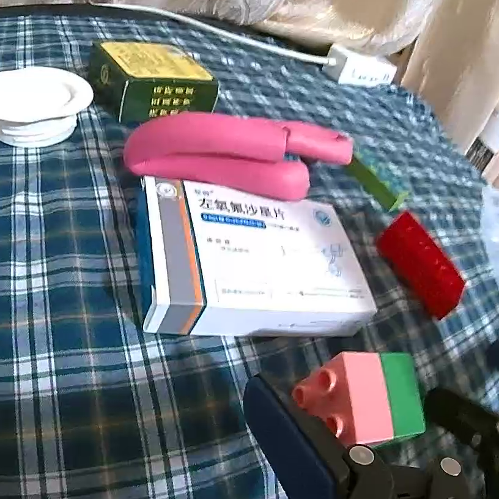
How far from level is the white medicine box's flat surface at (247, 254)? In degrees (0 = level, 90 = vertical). 1°
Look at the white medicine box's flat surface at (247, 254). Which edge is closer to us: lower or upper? Lower
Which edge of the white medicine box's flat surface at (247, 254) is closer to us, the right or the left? Left
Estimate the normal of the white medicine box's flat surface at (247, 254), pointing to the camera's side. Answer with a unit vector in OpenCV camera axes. x=0.41, y=-0.62, z=-0.67
